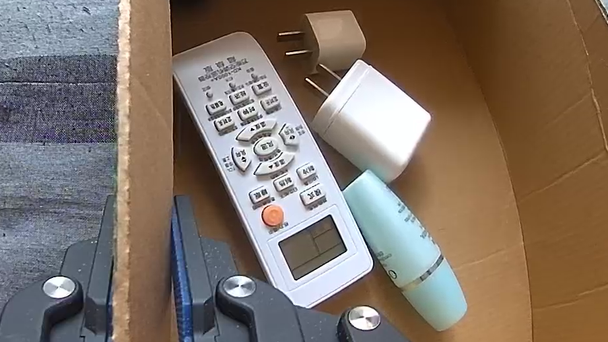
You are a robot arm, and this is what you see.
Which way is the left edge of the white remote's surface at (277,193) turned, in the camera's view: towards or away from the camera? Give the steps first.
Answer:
Normal (right, down, forward): (0.32, -0.23, -0.92)
Result: Towards
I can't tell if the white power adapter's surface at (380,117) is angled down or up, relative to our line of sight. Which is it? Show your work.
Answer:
Normal (right, down, forward): (0.27, -0.32, -0.91)
Result: Up
